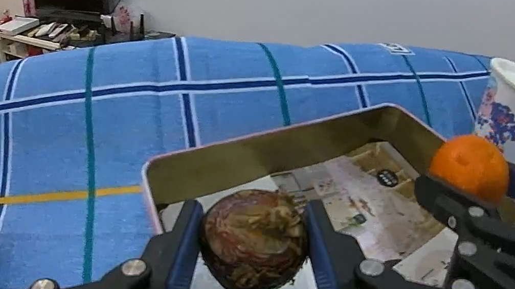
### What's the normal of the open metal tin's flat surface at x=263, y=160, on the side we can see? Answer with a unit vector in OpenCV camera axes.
[0.45, 0.61, -0.65]

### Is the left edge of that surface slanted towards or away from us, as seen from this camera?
Towards us.

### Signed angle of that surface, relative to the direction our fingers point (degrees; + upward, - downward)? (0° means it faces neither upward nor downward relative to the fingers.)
-25

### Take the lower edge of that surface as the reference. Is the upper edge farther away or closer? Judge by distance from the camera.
Closer.

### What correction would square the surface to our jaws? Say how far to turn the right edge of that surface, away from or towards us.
Turn it towards us by 26 degrees.

